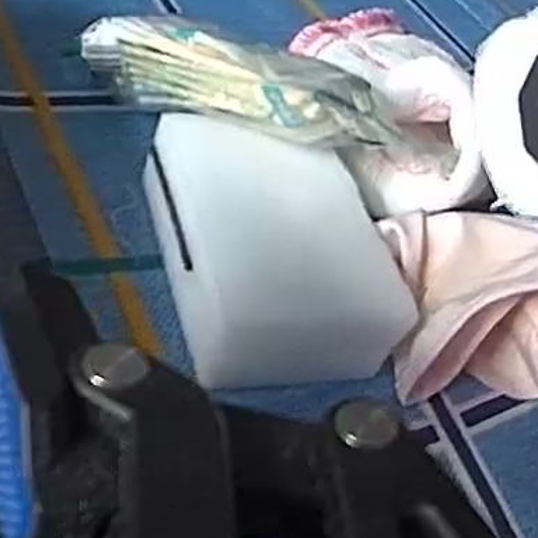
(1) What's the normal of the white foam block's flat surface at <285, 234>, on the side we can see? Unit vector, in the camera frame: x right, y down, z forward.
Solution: x=0.35, y=-0.66, z=-0.66
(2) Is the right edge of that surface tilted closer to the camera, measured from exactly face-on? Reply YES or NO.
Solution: NO
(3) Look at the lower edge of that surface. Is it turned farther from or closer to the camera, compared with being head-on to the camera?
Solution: closer
